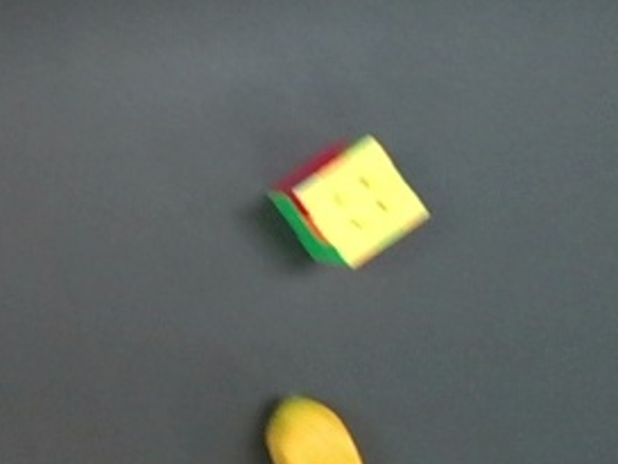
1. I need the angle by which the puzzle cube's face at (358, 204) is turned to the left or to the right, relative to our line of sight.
22° right
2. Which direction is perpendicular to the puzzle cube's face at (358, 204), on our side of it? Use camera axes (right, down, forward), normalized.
(0.33, 0.03, -0.94)
